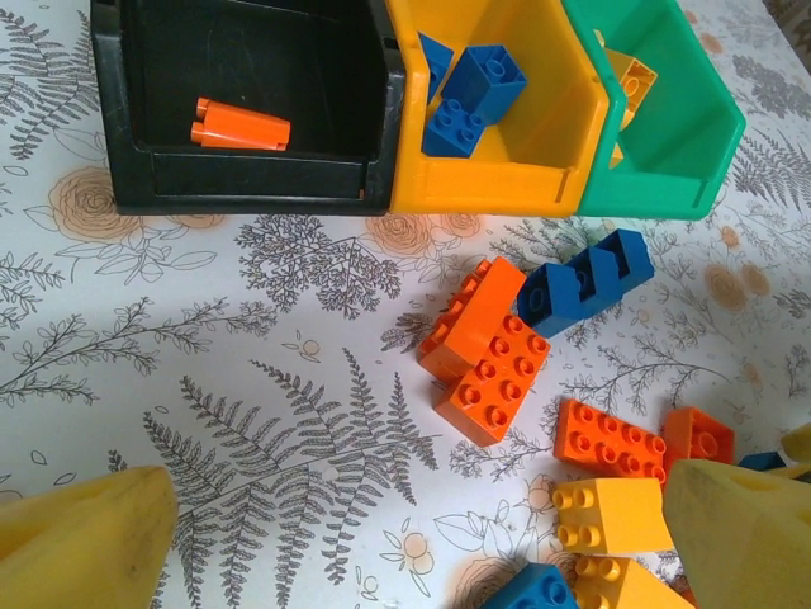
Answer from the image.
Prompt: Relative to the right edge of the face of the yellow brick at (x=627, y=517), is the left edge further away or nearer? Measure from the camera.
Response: Nearer

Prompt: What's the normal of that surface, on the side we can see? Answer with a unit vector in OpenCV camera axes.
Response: (0.33, -0.40, -0.85)

